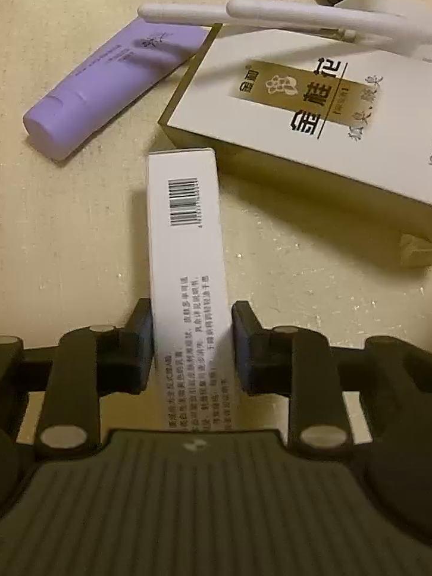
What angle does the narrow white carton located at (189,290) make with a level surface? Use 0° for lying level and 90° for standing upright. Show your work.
Ends: upper (180,149); lower (199,431)
Axis, lower to upper (right, down, forward): [-0.08, -0.98, 0.17]
Up: [0.02, -0.19, -0.98]
Result: 1°

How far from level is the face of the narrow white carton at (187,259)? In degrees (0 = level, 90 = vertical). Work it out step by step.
Normal (right, down, forward): [0.02, -0.18, -0.98]
Up: [0.02, -0.19, -0.98]
Result: 0°

